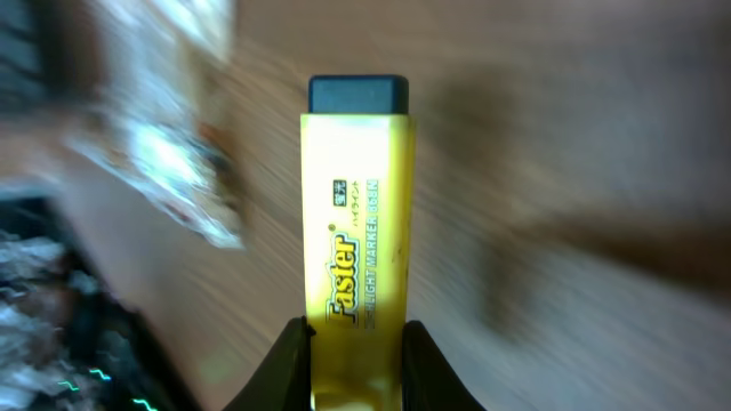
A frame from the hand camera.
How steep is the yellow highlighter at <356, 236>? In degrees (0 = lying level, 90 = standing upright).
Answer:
6°.
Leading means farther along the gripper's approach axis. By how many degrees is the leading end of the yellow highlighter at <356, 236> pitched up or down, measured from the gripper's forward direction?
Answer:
74° up.
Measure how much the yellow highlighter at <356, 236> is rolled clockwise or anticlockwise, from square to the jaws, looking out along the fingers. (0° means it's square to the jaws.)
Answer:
0°.
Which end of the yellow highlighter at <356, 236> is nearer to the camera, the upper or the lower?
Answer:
The upper end.
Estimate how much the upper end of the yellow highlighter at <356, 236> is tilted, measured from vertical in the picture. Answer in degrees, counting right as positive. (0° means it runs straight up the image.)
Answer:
0
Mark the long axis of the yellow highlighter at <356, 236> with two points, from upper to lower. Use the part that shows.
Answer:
<355, 75> and <356, 410>
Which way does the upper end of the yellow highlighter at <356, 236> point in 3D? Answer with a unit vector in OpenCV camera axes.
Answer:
x=0.00, y=-0.99, z=-0.16
